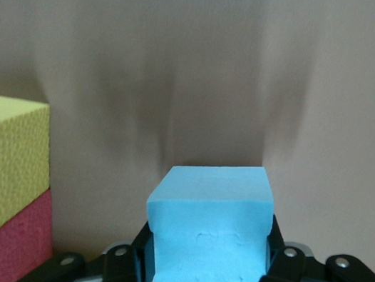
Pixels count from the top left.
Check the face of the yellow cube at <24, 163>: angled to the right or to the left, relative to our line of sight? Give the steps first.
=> Normal (right, down, forward): (0.99, 0.15, -0.06)
Result: To the right
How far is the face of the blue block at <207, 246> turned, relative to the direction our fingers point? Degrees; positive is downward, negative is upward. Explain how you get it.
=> Normal (right, down, forward): (-0.16, 0.15, -0.98)
Fingers: (0.15, -0.12, 0.98)
Result: 2
